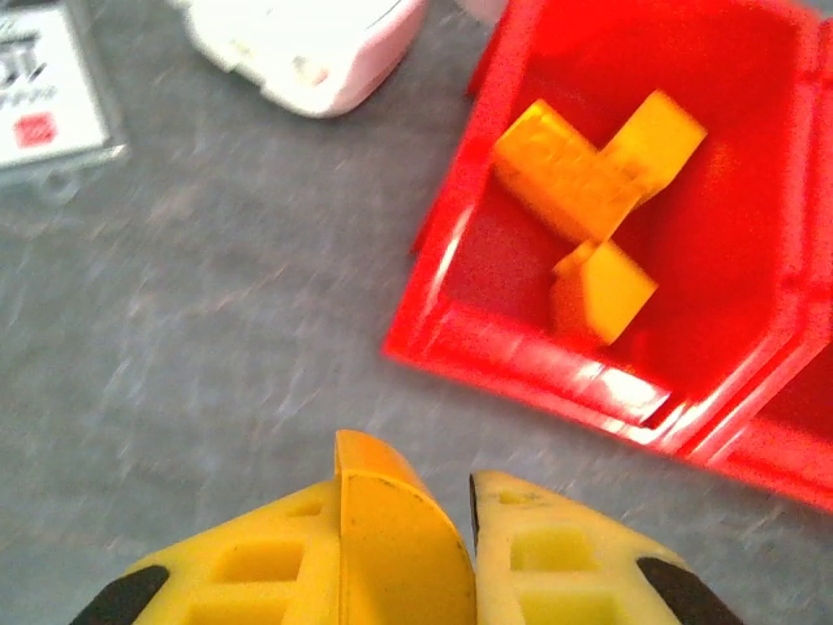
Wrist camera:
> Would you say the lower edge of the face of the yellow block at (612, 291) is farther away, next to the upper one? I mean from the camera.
Nope
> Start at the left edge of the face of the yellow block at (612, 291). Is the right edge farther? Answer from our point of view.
Yep
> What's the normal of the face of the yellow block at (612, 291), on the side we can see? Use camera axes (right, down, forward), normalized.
x=0.19, y=-0.22, z=-0.96
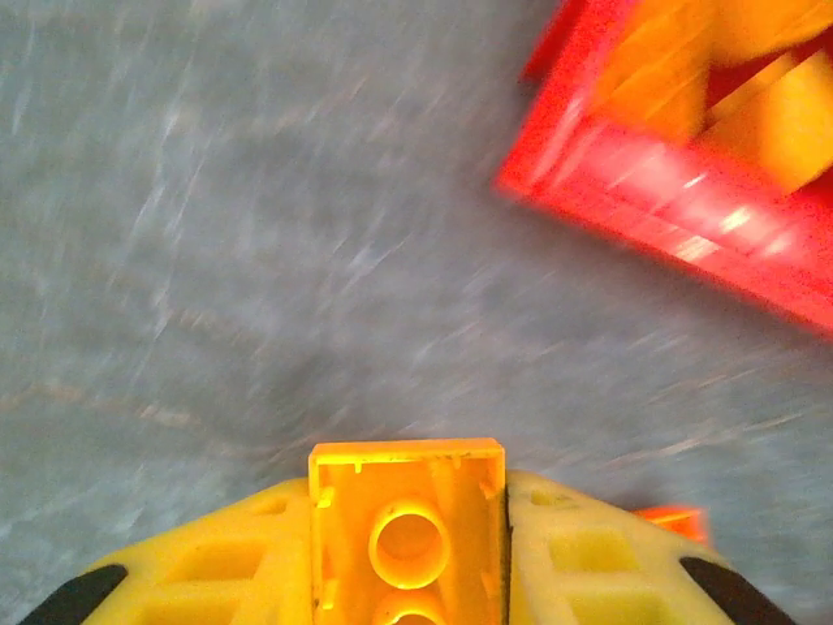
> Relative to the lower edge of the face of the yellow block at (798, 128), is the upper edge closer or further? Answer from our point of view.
Further
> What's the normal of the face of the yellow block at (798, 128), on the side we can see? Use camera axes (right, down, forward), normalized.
x=0.15, y=-0.09, z=-0.98
